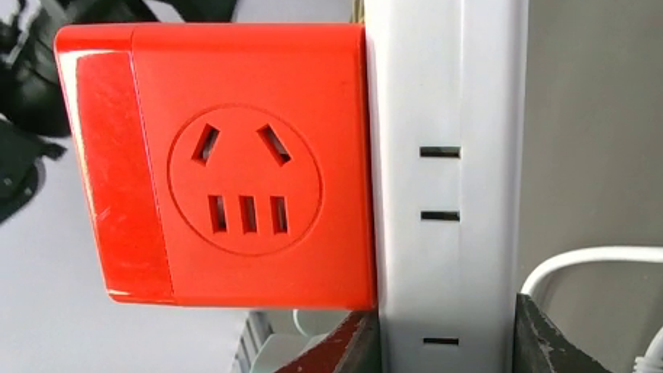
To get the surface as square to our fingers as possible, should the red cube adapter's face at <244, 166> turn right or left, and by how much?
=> Turn it right by 1°
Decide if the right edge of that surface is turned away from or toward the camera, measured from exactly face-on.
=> Toward the camera
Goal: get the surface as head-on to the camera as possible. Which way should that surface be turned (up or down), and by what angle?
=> Turn it up by 15°
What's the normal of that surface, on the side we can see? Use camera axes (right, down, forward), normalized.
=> x=-0.21, y=0.28, z=-0.94
